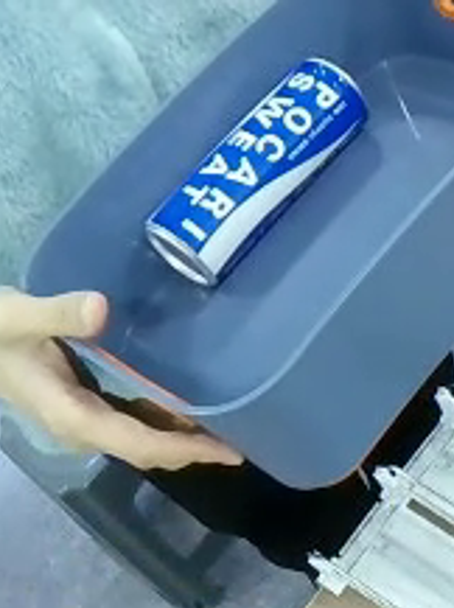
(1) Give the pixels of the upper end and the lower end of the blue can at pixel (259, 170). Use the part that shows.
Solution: (352, 80) and (170, 265)
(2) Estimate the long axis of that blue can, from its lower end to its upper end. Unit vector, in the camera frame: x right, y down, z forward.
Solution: x=0.64, y=-0.73, z=0.24
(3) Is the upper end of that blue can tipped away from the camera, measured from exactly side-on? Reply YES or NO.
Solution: YES
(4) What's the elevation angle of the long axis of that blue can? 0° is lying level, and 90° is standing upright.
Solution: 3 degrees
